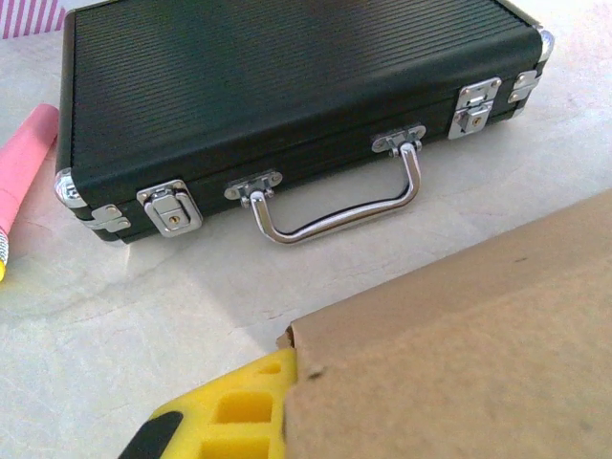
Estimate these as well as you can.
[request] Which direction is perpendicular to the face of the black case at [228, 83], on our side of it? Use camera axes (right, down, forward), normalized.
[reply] [-0.09, -0.53, -0.84]
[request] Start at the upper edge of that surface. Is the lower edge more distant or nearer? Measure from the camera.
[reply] Nearer.
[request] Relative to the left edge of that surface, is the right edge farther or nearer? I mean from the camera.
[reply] Nearer.
